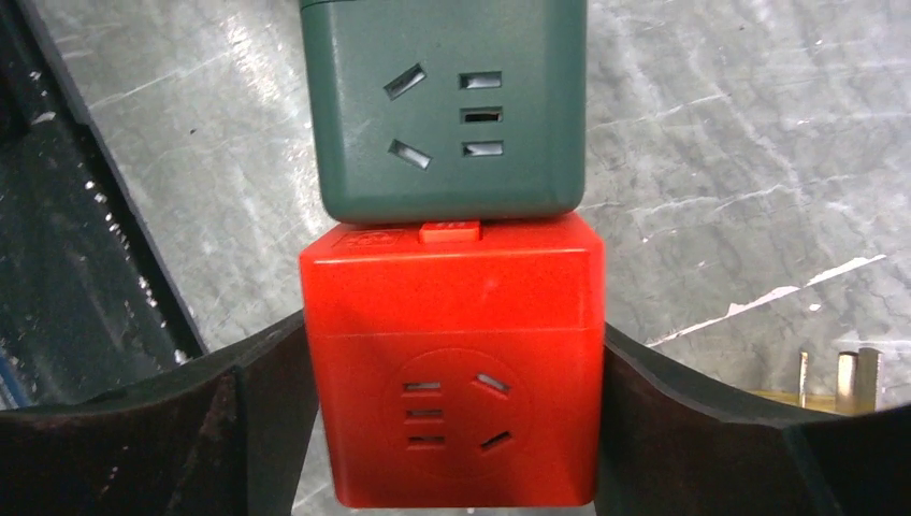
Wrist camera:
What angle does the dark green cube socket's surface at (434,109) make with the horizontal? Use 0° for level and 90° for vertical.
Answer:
3 degrees.
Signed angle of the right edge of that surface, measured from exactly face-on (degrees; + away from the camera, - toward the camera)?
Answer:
-6
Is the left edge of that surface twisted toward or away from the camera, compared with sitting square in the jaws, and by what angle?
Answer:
Away from the camera by 2 degrees.
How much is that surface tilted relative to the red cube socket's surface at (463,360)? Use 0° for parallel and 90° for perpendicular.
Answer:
6 degrees.
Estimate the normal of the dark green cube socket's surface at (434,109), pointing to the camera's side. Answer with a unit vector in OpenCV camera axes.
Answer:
(-0.06, 0.17, -0.98)
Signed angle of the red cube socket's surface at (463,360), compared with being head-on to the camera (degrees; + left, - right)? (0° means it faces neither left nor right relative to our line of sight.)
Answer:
3
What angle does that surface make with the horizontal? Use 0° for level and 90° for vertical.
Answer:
8 degrees.
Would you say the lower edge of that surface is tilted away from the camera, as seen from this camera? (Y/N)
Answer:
Y
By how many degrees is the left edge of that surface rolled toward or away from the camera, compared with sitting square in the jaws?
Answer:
Away from the camera by 2 degrees.
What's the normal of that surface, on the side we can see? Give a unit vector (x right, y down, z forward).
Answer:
(-0.06, 0.27, -0.96)
